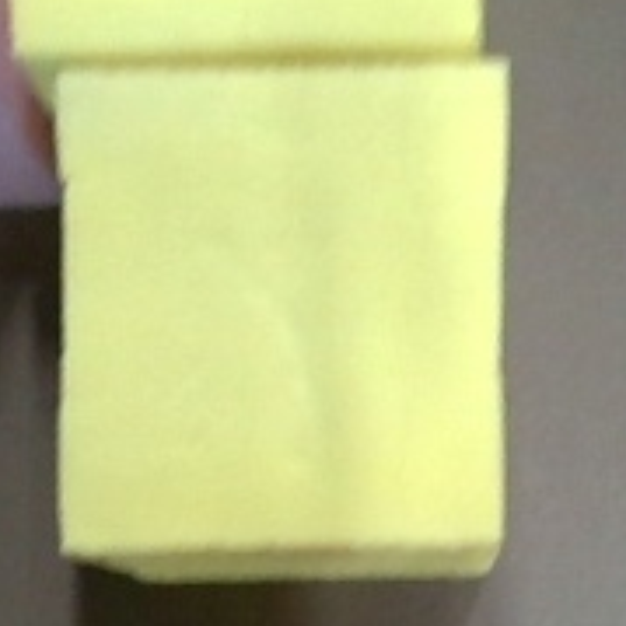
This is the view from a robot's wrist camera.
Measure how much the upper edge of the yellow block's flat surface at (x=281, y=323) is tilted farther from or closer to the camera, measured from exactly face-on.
Farther from the camera by 15 degrees.
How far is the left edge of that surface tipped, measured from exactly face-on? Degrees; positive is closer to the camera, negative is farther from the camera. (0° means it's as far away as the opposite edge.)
-6
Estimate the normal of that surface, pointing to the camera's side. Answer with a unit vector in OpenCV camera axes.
x=-0.07, y=-0.27, z=-0.96
